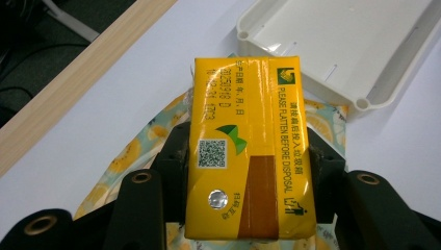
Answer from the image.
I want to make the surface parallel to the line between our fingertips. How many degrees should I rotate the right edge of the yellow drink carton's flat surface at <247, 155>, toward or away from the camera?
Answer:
Turn it 2 degrees away from the camera
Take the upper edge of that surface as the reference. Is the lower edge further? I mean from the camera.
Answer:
Nope
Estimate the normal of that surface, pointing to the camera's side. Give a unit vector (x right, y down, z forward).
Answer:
x=-0.04, y=-0.35, z=-0.94
